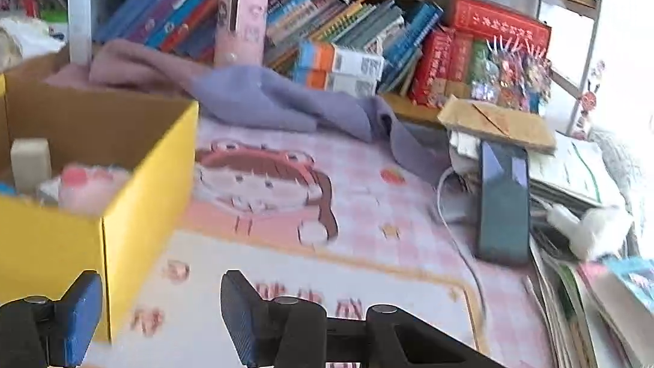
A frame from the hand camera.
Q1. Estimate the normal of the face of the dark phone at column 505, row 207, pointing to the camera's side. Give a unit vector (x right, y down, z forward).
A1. x=0.04, y=-0.47, z=-0.88

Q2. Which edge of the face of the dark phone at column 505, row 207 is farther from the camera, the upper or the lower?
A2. upper

